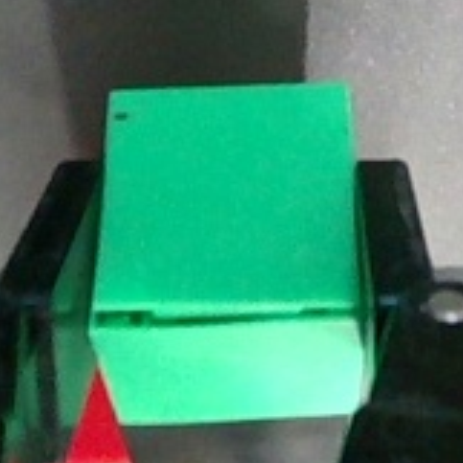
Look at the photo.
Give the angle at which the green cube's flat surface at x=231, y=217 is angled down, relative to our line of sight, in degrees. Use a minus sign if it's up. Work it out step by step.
Normal (right, down, forward): [-0.06, -0.50, -0.86]
Result: -31
